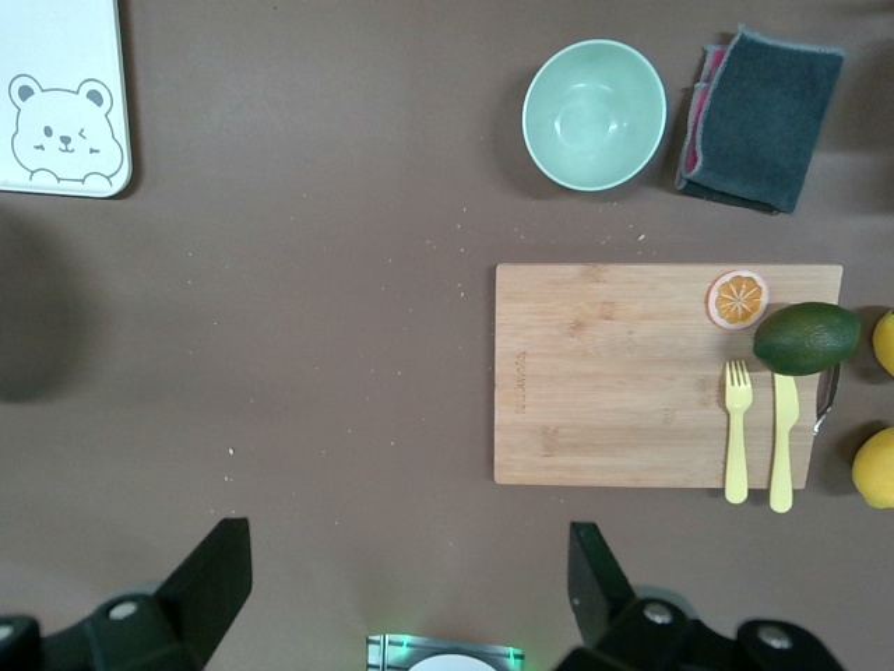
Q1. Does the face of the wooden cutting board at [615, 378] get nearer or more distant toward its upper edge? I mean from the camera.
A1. Nearer.

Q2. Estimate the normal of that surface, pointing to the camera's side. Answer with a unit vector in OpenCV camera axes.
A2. [-0.08, 0.24, -0.97]

